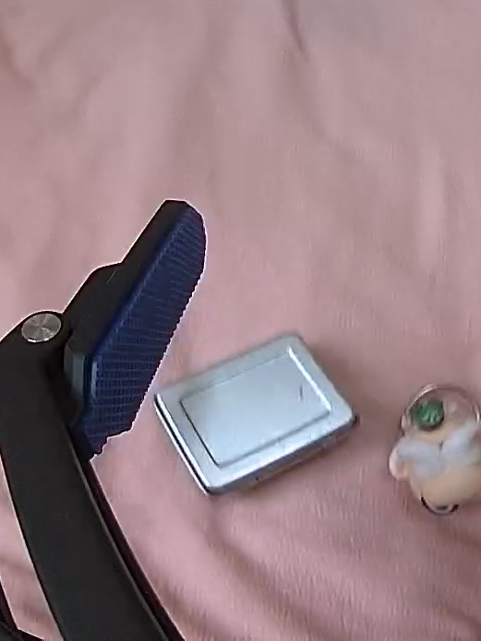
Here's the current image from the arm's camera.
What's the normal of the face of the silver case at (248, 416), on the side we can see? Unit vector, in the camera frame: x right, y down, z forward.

x=-0.03, y=-0.42, z=-0.91

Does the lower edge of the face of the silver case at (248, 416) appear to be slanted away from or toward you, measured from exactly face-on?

toward

